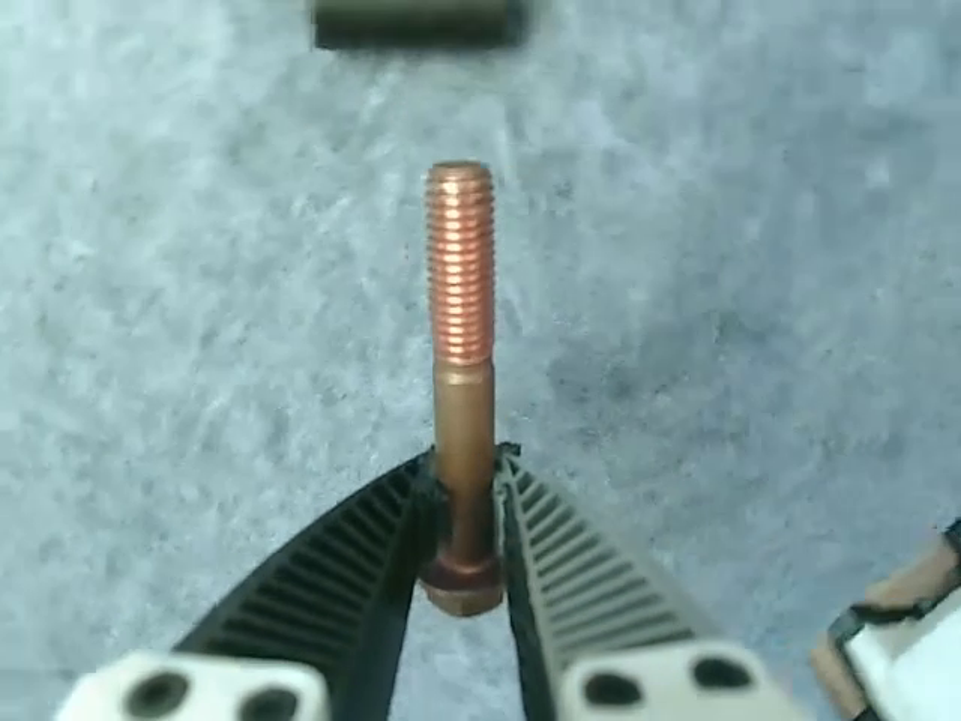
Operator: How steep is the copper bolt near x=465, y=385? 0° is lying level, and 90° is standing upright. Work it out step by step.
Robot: Ends: upper x=462, y=162; lower x=467, y=615
Axis, lower to upper (right, down, forward): [0.00, -0.90, -0.43]
Up: [0.09, 0.49, -0.87]
Result: 4 deg.
